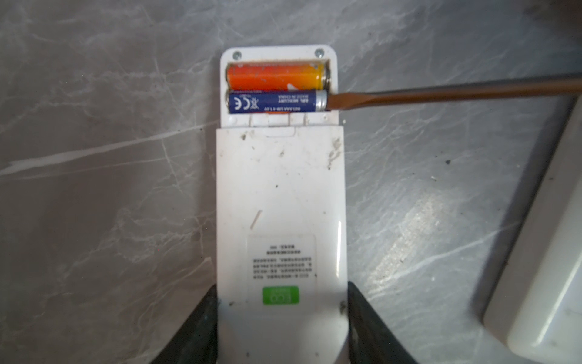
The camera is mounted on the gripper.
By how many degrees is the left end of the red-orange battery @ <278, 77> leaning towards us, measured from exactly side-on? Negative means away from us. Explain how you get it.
Ends: left <226, 76>; right <328, 77>
Axis, right to left (right, down, forward): [-1.00, -0.02, -0.01]
Result: -3
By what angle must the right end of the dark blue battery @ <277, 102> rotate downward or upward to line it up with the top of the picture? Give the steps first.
Ends: right <326, 101>; left <228, 103>
Result: Turn it down by 1°.
